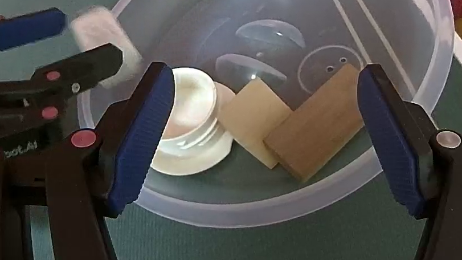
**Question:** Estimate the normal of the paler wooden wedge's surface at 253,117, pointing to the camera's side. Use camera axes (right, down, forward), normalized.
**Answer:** [0.09, 0.09, -0.99]

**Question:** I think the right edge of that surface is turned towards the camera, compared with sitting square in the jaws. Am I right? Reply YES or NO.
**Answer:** NO

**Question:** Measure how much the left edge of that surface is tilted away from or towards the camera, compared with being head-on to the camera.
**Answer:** towards by 9 degrees

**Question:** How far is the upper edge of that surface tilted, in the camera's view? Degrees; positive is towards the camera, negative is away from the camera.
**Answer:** 3

